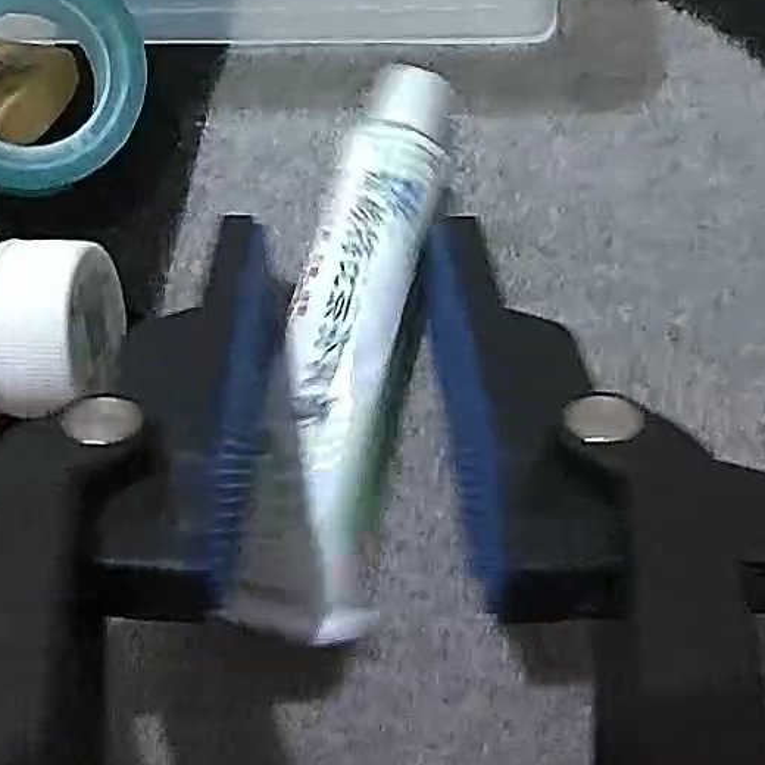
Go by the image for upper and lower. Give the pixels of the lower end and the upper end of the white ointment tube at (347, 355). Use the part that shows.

(279, 640) and (410, 65)

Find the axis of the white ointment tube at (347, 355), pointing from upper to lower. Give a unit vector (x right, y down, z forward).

x=-0.19, y=0.95, z=-0.24

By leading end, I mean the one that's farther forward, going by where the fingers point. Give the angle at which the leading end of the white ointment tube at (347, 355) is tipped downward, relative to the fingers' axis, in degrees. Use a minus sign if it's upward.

-39

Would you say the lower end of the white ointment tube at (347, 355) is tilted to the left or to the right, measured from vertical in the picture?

Left.

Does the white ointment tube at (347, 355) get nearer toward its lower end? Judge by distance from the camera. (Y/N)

Y

